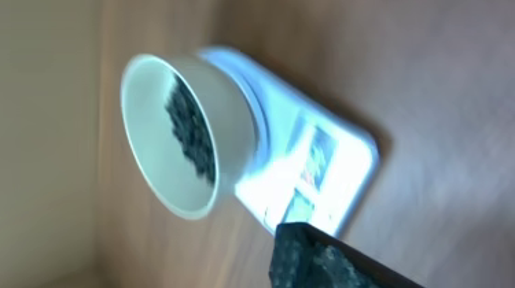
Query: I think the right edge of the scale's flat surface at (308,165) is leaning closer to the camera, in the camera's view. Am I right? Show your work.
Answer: Normal (right, down, forward): [-0.66, 0.36, -0.66]
Result: yes
